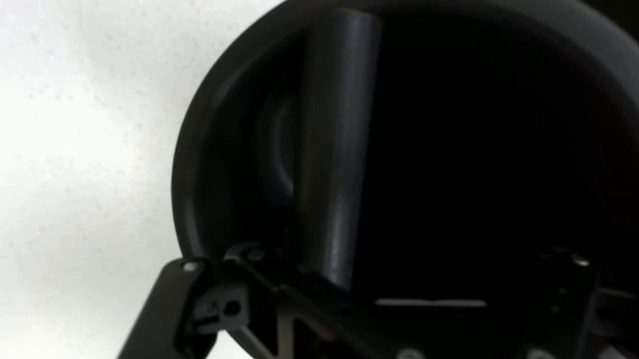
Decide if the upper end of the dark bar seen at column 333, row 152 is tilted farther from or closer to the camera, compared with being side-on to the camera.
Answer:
Closer to the camera
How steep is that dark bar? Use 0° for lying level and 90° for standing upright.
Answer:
3°
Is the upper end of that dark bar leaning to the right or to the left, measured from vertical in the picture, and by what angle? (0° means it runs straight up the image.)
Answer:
To the right by 7°
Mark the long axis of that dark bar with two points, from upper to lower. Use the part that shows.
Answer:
column 349, row 10 and column 317, row 286
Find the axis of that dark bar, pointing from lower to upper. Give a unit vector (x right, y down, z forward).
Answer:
(0.10, -0.95, -0.29)
